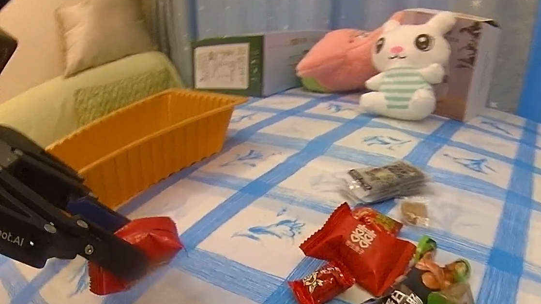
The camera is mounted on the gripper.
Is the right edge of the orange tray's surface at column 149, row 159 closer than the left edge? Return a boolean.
False
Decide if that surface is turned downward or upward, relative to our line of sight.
Downward
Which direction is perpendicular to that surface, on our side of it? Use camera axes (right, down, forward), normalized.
[0.65, 0.57, -0.51]
